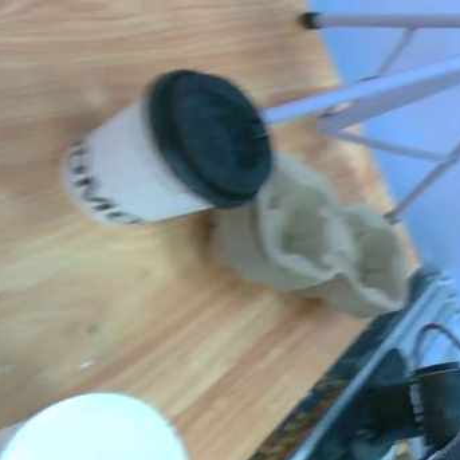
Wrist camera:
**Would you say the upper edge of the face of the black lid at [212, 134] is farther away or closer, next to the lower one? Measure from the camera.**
Farther away

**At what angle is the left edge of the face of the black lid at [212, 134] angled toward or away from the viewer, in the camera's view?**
46 degrees toward the viewer

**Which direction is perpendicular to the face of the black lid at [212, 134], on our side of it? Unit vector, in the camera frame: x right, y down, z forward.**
x=0.68, y=-0.27, z=-0.68

